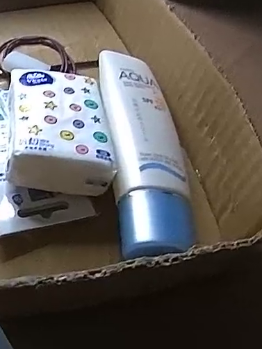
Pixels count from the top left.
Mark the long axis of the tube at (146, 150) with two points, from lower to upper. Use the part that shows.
(160, 255) and (120, 46)
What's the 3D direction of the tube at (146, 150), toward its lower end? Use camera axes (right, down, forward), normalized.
(0.11, 0.80, -0.58)
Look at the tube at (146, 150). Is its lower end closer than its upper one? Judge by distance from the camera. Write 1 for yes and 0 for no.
1
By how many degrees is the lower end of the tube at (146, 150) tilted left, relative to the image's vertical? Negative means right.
-11
